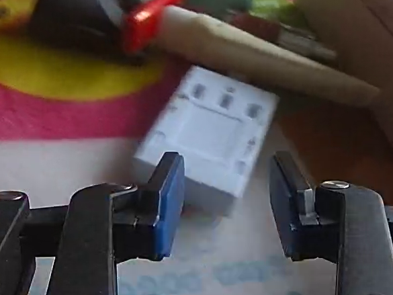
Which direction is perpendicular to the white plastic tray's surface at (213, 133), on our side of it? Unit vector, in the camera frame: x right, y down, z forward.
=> x=0.14, y=-0.68, z=-0.72
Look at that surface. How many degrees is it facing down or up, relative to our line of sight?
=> 45 degrees up.
